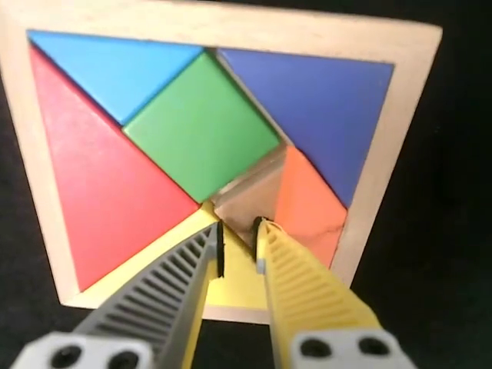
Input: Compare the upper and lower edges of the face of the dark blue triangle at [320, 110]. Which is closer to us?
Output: Upper
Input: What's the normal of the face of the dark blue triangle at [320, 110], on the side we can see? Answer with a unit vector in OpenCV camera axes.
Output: [-0.04, 0.48, -0.87]
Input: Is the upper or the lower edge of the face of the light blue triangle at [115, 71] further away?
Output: Lower
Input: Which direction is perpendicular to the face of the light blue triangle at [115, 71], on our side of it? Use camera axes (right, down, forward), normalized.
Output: [-0.04, 0.48, -0.88]
